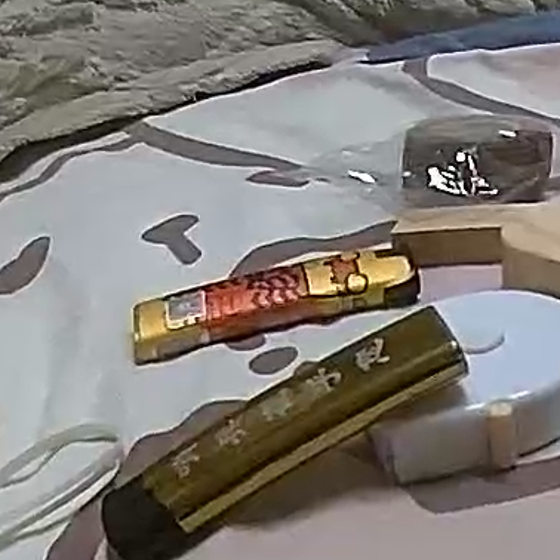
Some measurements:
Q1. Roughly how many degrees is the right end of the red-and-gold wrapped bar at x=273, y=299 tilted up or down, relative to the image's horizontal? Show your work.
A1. Ends: right x=418, y=268; left x=131, y=340
Result: Up by 14°.

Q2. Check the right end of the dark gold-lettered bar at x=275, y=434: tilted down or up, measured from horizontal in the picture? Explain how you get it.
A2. Ends: right x=456, y=331; left x=105, y=553
Result: Up.

